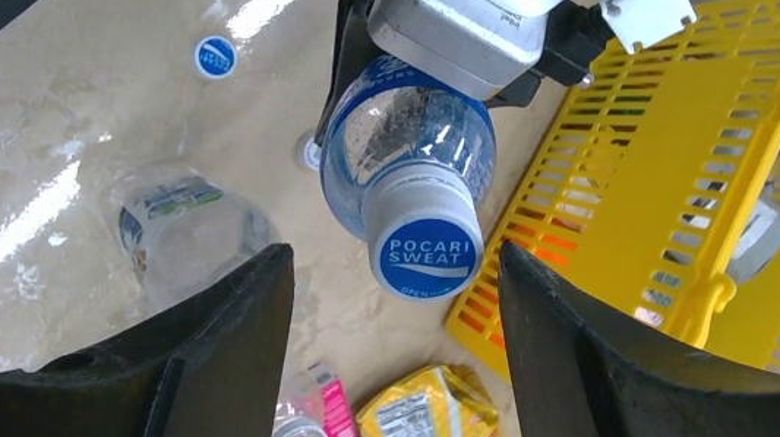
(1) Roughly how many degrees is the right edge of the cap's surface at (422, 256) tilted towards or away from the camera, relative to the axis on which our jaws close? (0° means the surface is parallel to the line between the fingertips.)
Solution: 5 degrees away.
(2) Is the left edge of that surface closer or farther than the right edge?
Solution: Closer.
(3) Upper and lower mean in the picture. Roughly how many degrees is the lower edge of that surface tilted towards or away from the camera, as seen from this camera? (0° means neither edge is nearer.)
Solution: 32 degrees away.
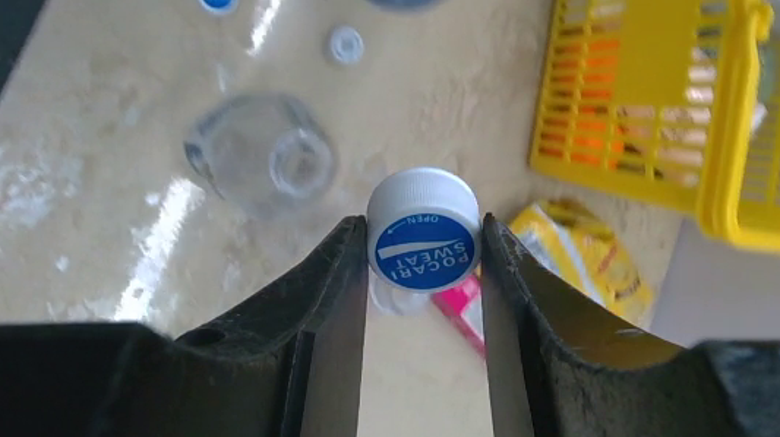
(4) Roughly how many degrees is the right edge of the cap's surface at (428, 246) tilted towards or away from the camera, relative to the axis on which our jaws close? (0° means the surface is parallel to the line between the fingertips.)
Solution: 4 degrees away.
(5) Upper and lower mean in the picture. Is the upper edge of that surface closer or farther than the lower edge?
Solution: Closer.
